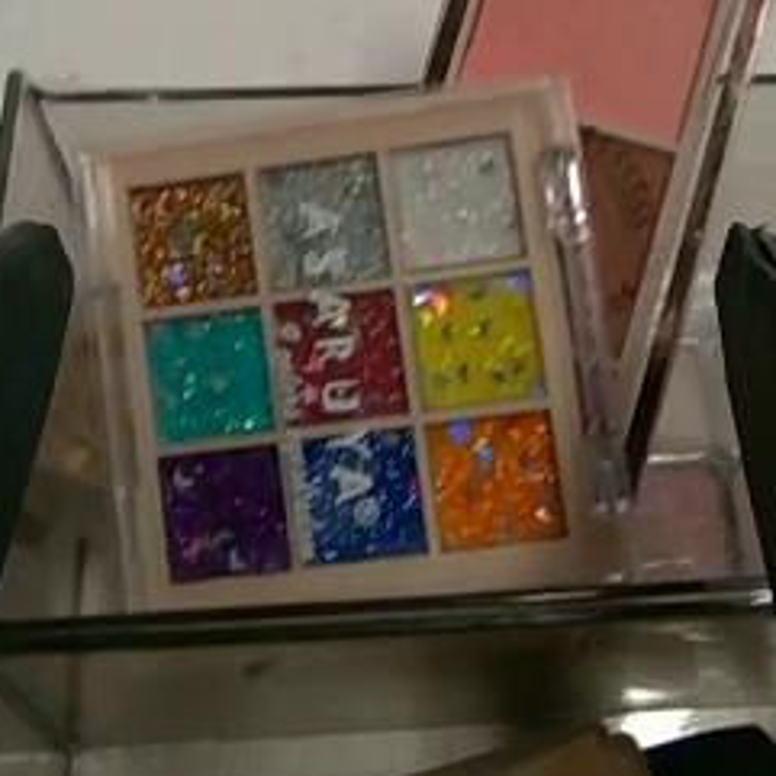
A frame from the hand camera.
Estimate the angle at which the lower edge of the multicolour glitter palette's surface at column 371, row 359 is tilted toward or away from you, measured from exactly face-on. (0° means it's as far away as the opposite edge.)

Away by 2 degrees.

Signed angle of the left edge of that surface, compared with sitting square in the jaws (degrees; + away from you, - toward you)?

5

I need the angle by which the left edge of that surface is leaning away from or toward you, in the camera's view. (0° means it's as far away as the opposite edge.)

Away by 8 degrees.

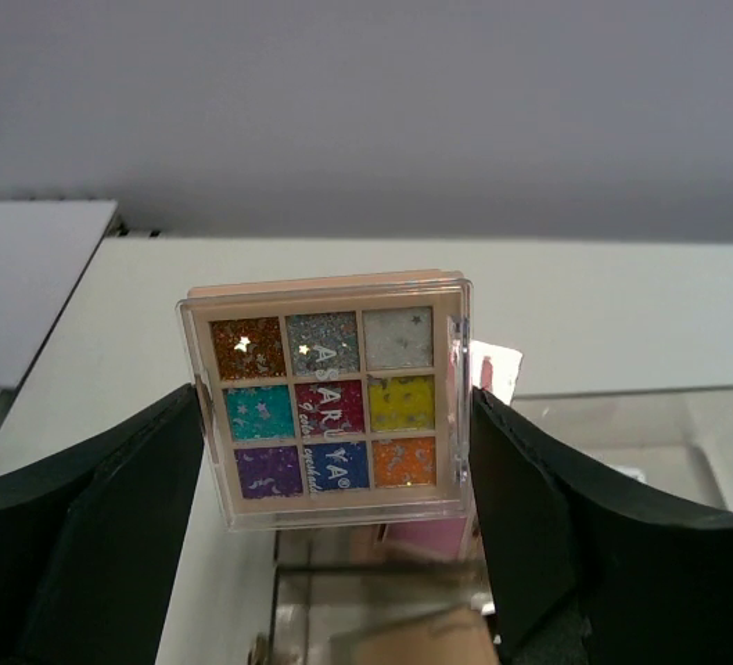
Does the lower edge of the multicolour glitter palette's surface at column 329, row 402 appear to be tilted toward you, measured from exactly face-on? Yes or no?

No.

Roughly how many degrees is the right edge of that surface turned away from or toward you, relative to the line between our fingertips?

Away by 3 degrees.

